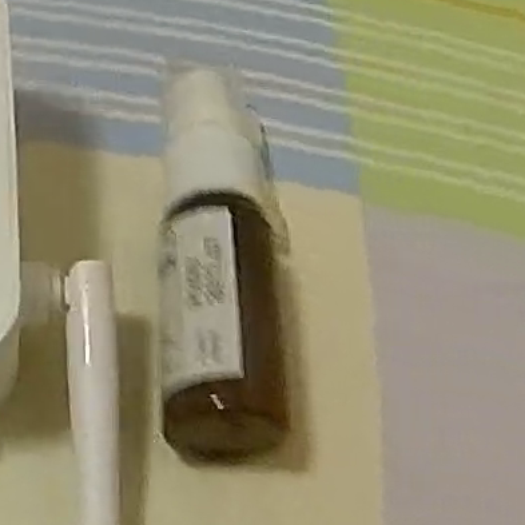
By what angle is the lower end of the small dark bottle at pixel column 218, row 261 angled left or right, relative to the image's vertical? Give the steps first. Ends: lower column 223, row 460; upper column 204, row 63
Result: right by 3°
